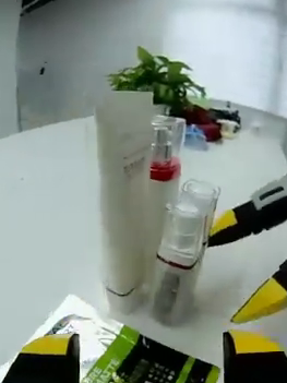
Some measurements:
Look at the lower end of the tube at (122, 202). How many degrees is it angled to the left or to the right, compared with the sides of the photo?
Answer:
0 degrees
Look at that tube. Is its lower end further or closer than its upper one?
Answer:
further
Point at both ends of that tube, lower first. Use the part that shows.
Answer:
(124, 312) and (124, 92)
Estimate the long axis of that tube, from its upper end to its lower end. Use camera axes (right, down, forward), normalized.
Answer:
x=-0.04, y=0.90, z=0.43
